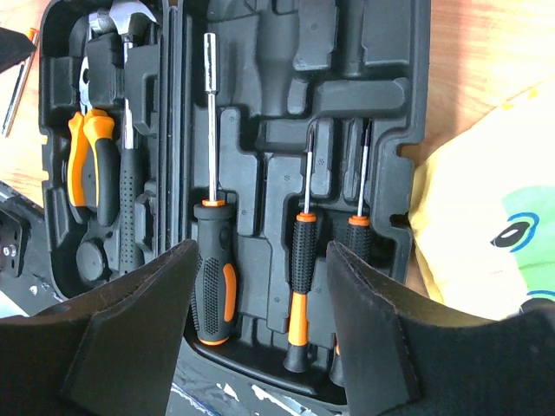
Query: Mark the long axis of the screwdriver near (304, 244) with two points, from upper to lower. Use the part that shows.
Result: (312, 125) and (295, 372)
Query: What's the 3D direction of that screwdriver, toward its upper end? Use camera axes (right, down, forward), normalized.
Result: x=0.06, y=-0.99, z=-0.12
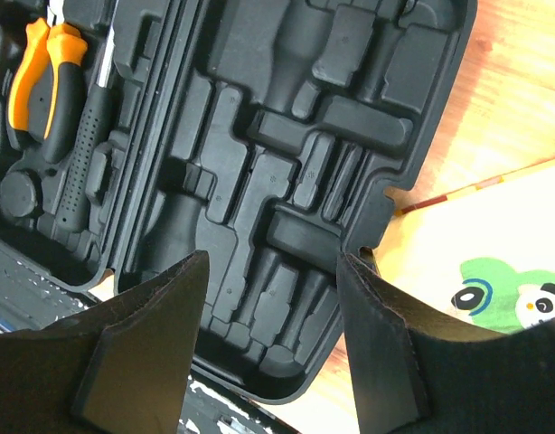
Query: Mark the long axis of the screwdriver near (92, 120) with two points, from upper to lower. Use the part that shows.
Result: (122, 2) and (65, 231)
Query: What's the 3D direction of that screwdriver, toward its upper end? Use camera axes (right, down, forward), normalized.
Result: x=0.34, y=-0.92, z=-0.20
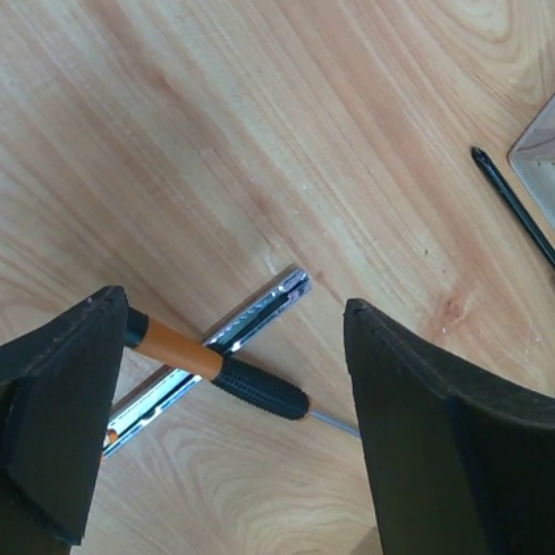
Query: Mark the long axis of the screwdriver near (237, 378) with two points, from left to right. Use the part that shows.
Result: (120, 324) and (359, 434)
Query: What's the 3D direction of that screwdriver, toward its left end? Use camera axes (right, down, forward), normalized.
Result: x=-0.69, y=-0.43, z=-0.58
